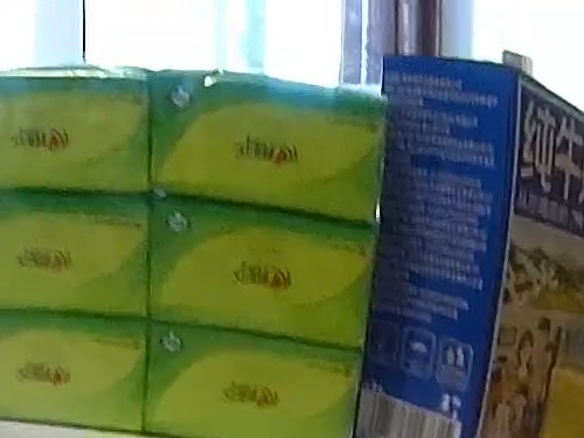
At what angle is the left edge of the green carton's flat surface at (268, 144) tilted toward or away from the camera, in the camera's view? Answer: 2° away from the camera.
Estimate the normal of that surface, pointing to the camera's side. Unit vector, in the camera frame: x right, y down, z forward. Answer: x=-0.01, y=0.06, z=-1.00
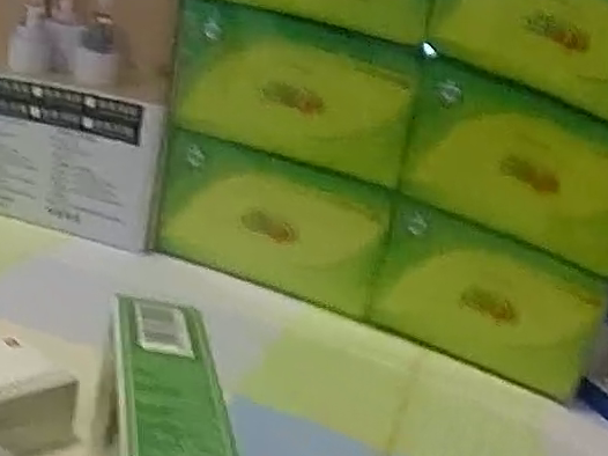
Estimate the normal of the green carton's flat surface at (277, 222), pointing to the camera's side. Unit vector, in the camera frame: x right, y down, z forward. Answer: x=-0.19, y=0.20, z=-0.96
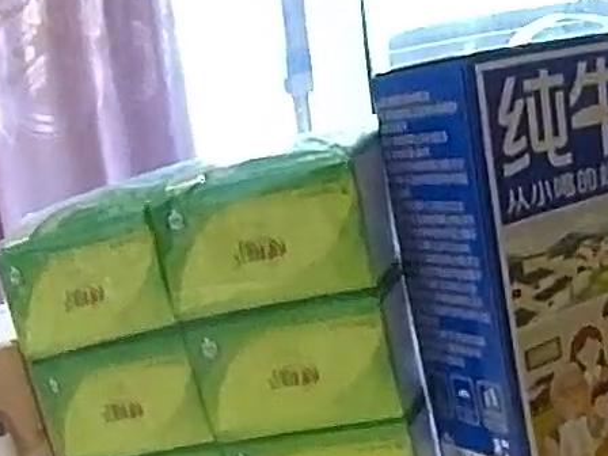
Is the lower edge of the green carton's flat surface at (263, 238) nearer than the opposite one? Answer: No.
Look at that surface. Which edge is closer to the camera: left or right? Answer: The right edge.
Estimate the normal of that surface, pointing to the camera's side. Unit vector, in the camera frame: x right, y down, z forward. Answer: x=-0.38, y=0.26, z=-0.89
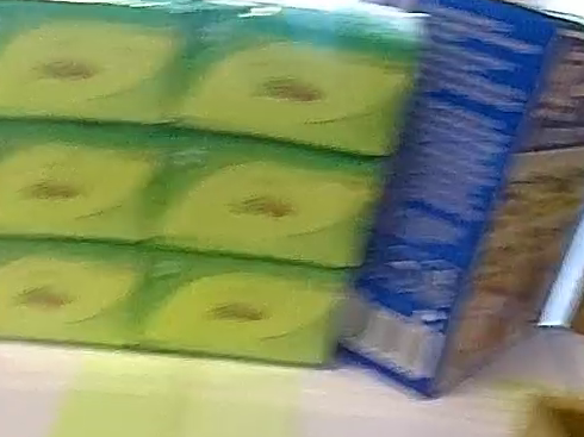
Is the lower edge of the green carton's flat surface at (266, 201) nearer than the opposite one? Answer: No.
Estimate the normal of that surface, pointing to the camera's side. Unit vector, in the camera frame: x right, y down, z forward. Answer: x=0.02, y=0.38, z=-0.93
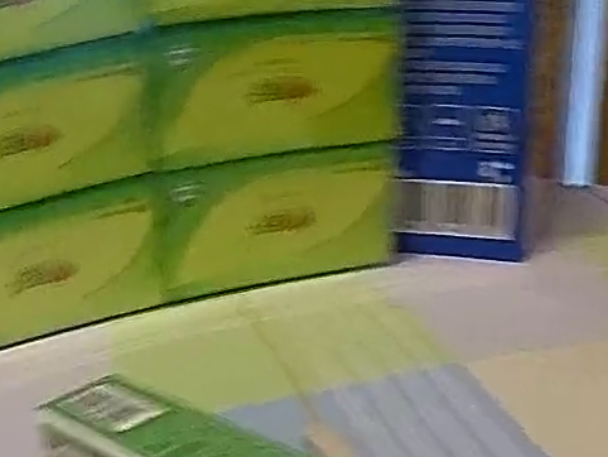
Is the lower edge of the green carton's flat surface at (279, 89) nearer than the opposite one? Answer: No.
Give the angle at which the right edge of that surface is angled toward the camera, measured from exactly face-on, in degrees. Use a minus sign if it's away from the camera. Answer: -16
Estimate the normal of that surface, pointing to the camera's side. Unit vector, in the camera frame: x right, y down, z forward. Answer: x=0.29, y=0.28, z=-0.91
